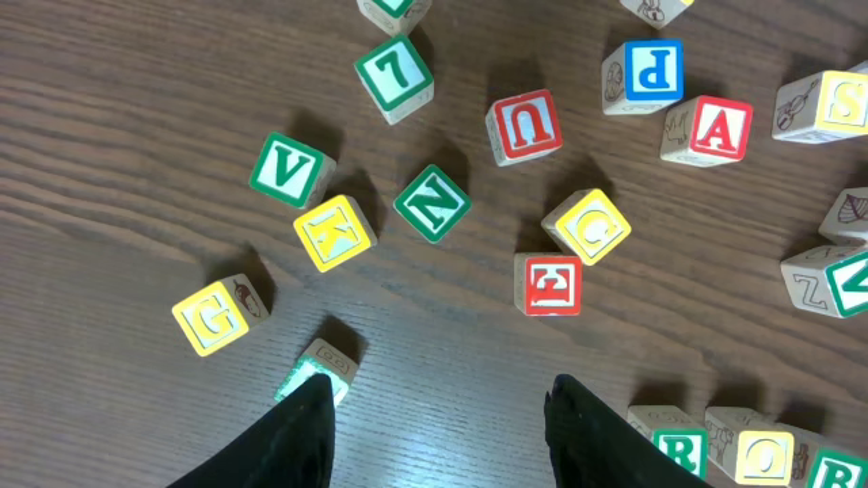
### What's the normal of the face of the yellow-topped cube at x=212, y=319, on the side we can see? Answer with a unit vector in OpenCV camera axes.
x=0.02, y=0.06, z=-1.00

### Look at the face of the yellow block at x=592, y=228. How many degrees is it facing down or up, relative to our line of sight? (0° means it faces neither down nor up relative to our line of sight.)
down by 1 deg

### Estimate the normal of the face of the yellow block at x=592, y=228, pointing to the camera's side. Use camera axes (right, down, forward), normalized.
x=0.01, y=0.06, z=-1.00

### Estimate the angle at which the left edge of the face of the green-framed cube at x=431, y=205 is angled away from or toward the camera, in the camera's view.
toward by 1 deg

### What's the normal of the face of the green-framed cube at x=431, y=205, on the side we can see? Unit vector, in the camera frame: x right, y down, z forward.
x=0.02, y=0.05, z=-1.00

